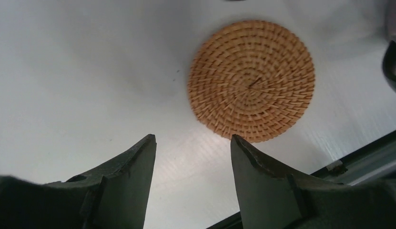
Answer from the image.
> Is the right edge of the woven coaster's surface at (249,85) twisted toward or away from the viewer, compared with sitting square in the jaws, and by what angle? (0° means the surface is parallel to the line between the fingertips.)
4 degrees toward
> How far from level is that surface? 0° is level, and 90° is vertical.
1 degree
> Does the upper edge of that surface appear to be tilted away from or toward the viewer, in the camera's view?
toward
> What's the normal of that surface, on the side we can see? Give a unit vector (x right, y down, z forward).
[-0.06, 0.34, -0.94]
